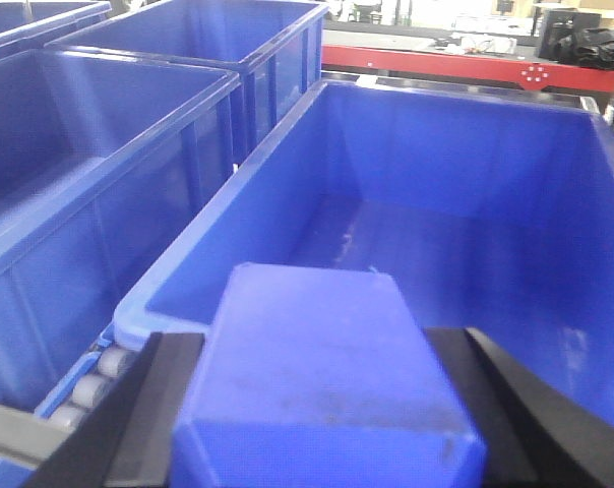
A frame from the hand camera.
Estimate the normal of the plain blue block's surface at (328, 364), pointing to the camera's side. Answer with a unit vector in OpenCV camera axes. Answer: (0.06, -0.93, -0.35)
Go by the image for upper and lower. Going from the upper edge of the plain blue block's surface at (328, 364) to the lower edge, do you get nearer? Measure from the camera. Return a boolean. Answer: True
